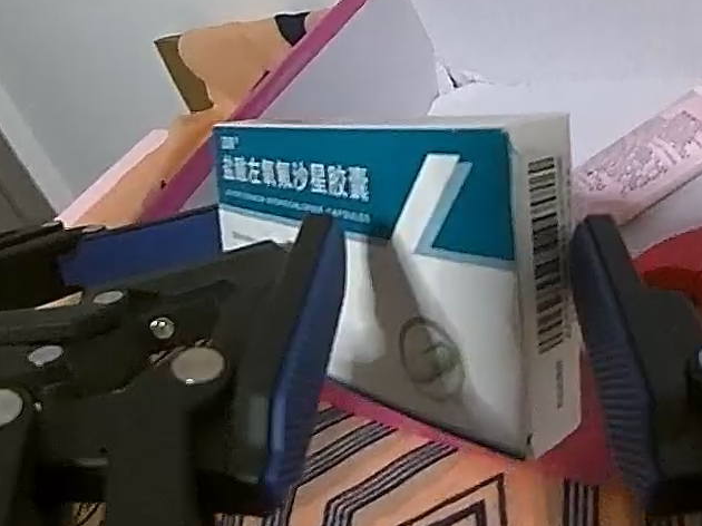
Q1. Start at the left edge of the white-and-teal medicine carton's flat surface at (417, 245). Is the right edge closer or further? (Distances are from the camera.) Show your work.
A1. Normal (right, down, forward): [-0.76, 0.02, -0.65]
Result: Closer.

